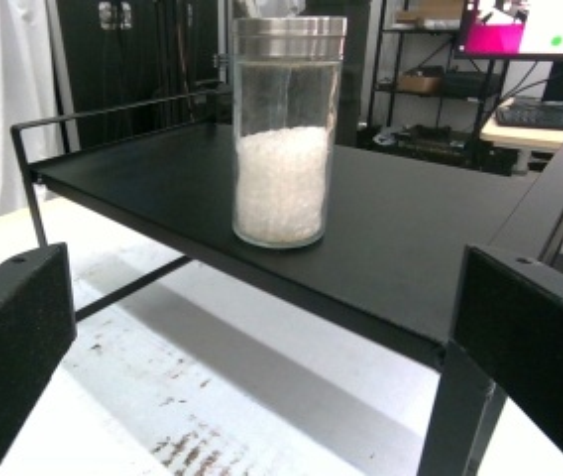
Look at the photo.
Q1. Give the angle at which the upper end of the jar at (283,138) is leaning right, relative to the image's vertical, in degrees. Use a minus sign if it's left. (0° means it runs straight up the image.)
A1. 1

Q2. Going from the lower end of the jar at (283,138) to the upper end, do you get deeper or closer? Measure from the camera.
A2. Closer

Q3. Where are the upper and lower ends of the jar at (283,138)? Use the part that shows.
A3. (285,16) and (282,247)

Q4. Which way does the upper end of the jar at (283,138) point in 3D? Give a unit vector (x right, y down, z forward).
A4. (0.01, -0.90, -0.45)

